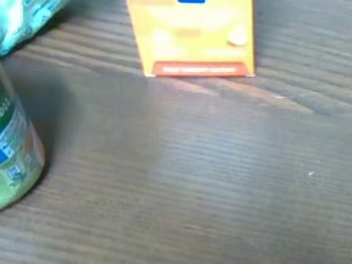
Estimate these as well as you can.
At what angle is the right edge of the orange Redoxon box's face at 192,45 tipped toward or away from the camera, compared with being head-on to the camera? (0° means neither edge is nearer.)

Toward the camera by 2°

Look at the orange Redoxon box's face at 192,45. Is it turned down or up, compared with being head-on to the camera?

Down

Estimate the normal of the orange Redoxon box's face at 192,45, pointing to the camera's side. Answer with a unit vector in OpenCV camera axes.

x=-0.04, y=0.66, z=-0.75

